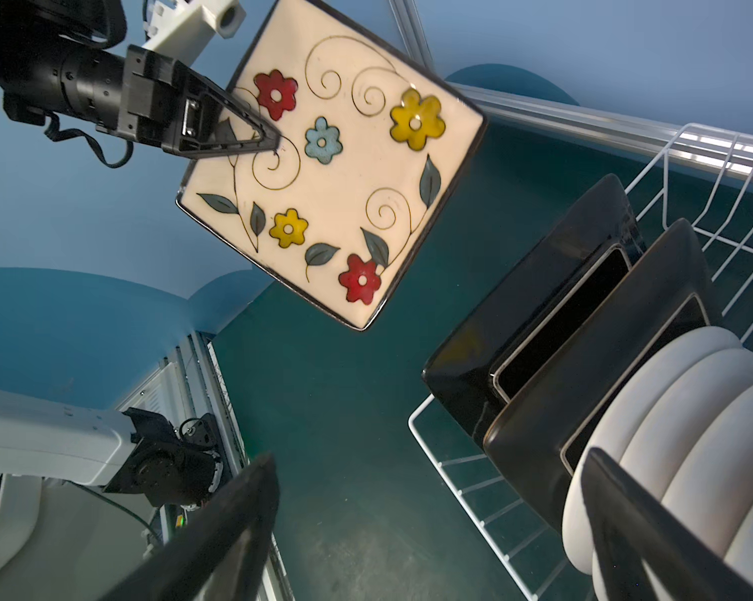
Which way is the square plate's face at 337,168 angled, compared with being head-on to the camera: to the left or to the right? To the left
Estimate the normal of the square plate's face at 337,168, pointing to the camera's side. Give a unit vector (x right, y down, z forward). [-0.19, 0.15, -0.97]
